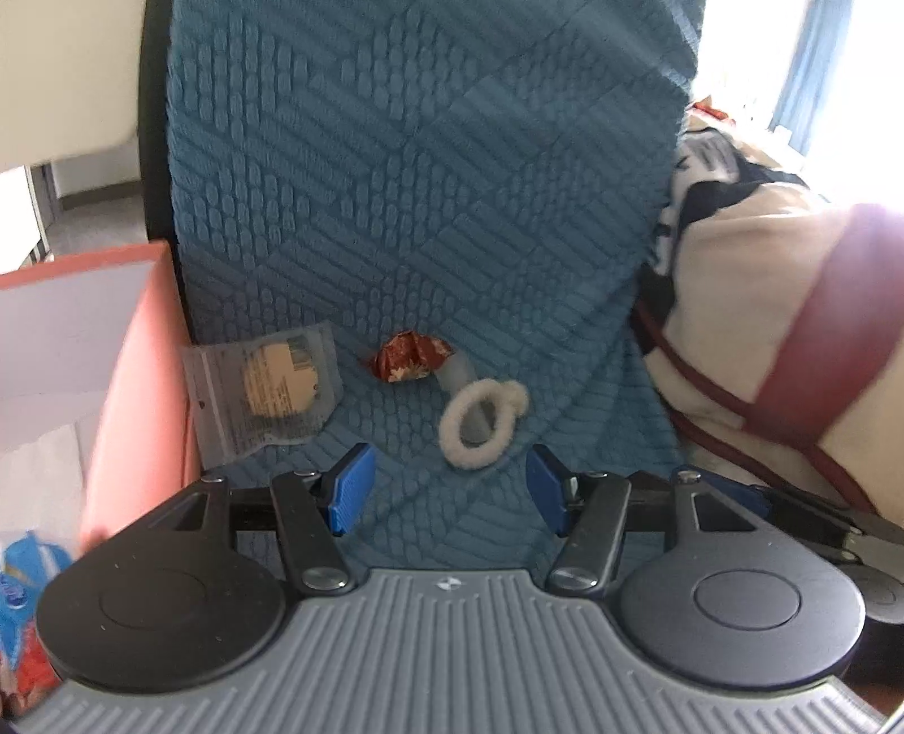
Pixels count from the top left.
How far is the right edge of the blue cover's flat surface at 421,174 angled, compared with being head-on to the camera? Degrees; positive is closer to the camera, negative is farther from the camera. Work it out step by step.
Normal (right, down, forward): [0.30, 0.62, -0.72]
Result: -14
